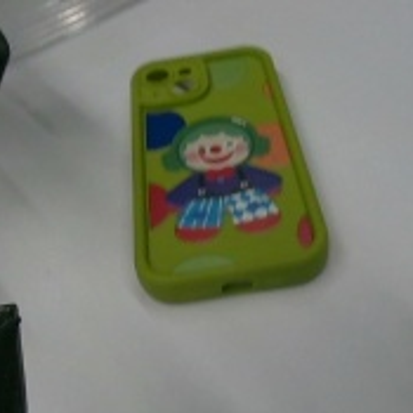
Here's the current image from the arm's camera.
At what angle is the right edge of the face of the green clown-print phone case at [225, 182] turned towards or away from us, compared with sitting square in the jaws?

towards by 6 deg

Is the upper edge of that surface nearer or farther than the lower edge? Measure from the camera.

farther

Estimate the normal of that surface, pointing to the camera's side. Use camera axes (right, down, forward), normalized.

[-0.13, -0.69, -0.71]

